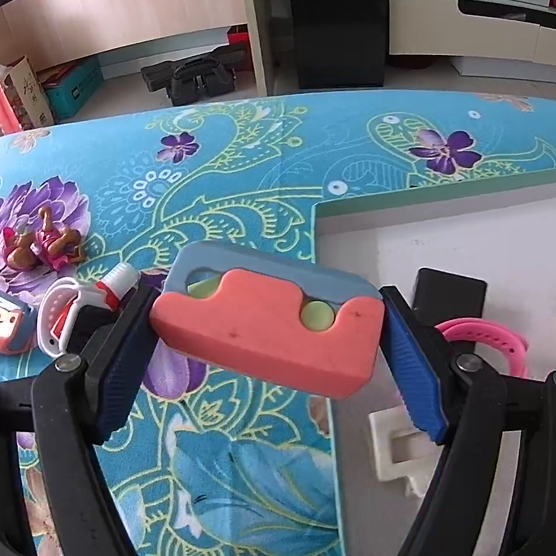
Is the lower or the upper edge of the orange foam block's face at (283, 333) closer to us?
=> The lower edge
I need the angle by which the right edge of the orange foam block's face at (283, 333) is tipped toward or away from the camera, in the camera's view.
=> 2 degrees away from the camera
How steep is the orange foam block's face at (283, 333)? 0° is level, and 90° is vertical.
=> 9 degrees
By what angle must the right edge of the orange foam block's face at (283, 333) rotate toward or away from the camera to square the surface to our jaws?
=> Turn it 1 degree away from the camera
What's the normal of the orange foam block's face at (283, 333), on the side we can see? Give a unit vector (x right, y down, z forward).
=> x=0.01, y=-0.44, z=-0.90
